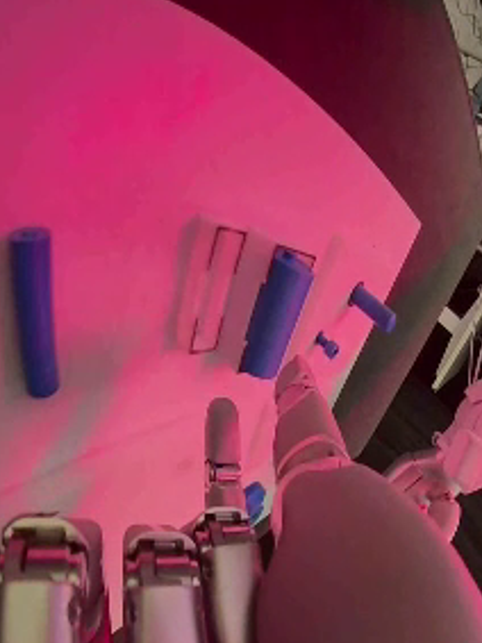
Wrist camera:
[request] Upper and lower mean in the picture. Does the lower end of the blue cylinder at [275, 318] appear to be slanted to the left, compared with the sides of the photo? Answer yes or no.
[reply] Yes.
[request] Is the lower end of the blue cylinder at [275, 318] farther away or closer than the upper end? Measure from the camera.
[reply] Farther away.
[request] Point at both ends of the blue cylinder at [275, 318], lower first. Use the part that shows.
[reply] [253, 377] and [298, 258]
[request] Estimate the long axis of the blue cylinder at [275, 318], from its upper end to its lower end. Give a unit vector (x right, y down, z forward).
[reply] [-0.33, 0.85, 0.40]
